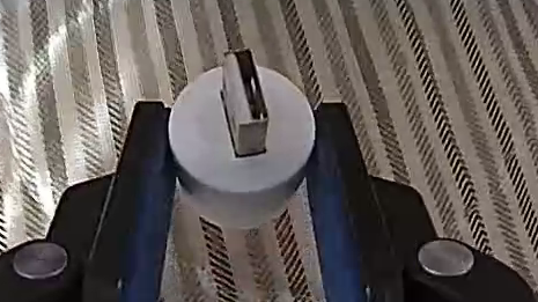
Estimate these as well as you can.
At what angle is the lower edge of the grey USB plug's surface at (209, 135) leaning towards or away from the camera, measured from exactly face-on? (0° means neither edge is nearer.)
Towards by 20°.
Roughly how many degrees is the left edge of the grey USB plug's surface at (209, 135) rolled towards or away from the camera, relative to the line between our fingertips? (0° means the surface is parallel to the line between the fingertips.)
Towards by 4°.
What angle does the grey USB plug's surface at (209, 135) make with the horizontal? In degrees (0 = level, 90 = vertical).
6°.
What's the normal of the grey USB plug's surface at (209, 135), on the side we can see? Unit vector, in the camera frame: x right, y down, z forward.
(0.13, -0.33, -0.93)
